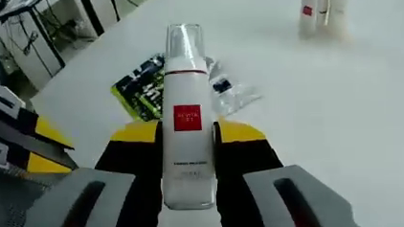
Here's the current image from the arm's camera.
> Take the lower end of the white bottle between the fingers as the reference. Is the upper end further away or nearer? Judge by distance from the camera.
Further away.
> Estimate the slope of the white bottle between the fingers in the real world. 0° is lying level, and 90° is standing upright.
18 degrees.
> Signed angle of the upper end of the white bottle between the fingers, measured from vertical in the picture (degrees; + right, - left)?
-2
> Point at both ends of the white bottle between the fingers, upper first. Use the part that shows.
<183, 24> and <191, 209>
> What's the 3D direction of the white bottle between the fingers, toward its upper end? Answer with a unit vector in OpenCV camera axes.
x=-0.07, y=-0.96, z=0.27
